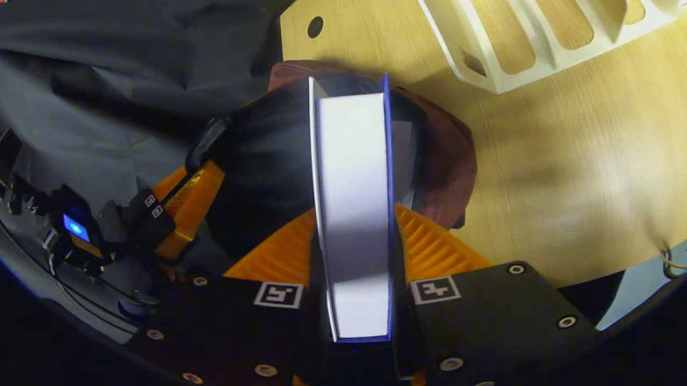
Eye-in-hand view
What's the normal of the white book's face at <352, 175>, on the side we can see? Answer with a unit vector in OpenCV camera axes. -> (-0.12, 0.28, -0.95)
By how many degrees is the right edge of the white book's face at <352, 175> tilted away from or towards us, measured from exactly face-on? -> Towards by 5°
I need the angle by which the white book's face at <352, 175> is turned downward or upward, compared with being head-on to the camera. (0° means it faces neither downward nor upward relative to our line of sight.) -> Down by 13°
